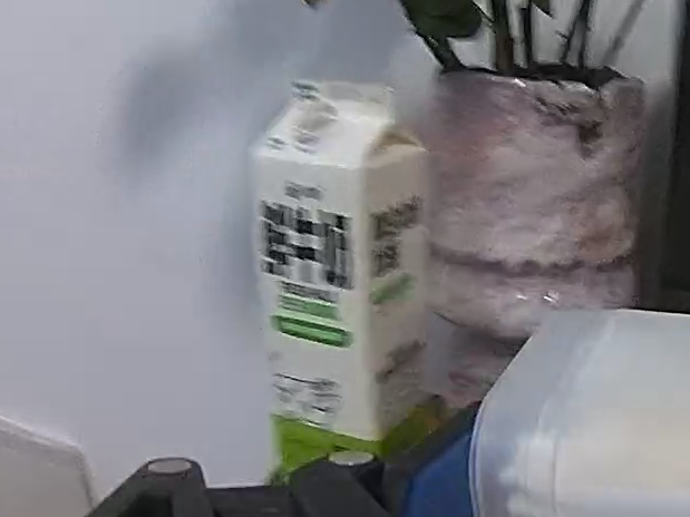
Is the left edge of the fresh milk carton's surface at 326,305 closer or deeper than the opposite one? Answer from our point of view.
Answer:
deeper
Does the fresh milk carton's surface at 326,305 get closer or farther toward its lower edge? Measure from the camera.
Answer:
farther
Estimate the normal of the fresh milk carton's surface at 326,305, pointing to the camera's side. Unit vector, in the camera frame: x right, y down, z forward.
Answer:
(-0.52, 0.26, -0.81)
